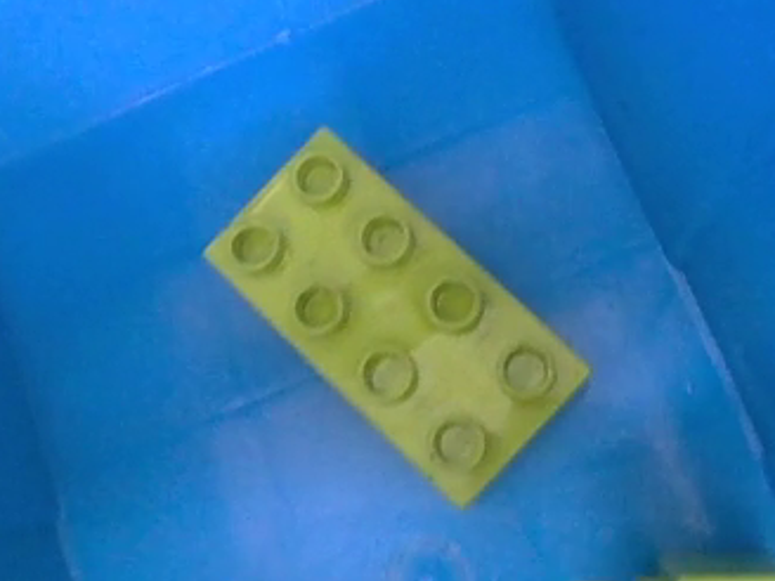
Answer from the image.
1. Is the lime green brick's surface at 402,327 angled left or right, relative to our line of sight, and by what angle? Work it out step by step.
Normal (right, down, forward): (-0.19, -0.13, -0.97)
Result: left by 10°
